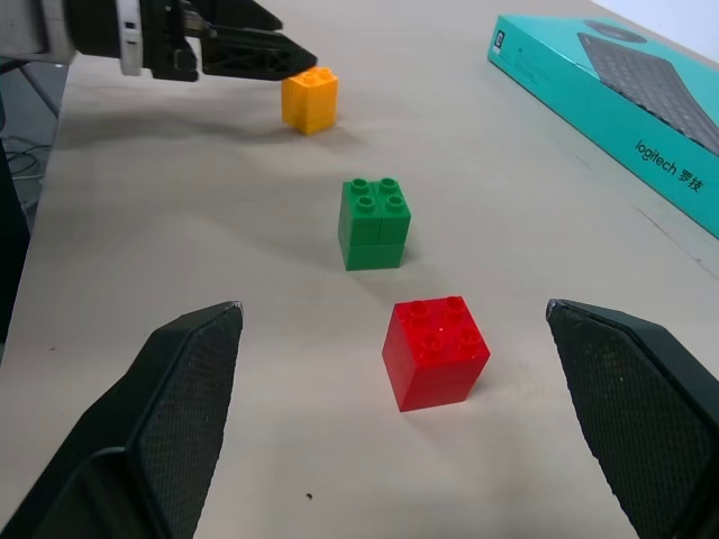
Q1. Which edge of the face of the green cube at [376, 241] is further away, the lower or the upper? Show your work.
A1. Normal (right, down, forward): x=0.17, y=0.74, z=-0.65
Result: lower

